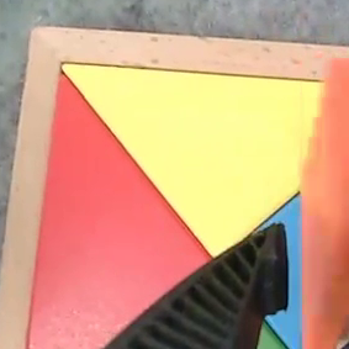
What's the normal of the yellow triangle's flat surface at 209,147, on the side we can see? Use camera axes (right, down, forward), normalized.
[-0.32, -0.07, -0.94]
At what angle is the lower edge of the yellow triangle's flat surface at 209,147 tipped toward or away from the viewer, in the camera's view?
7° toward the viewer.
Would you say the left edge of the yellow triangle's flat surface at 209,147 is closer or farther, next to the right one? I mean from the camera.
Farther.
